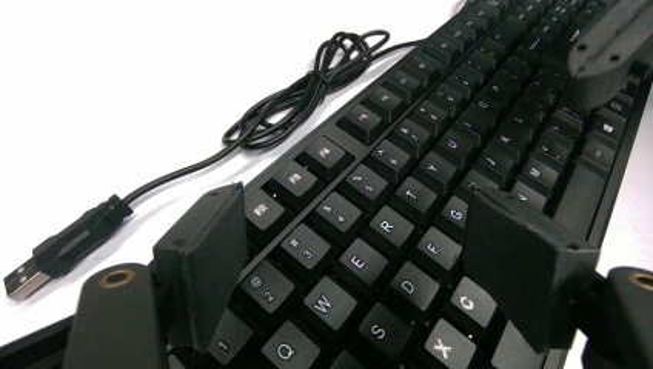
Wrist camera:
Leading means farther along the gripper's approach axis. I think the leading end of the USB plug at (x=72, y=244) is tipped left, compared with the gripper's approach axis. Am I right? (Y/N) N
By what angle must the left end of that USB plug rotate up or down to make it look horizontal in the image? turn it up by 38°
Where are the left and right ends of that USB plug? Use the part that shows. (x=7, y=295) and (x=124, y=203)
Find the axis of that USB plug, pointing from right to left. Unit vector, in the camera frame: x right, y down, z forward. (-0.62, 0.66, -0.42)
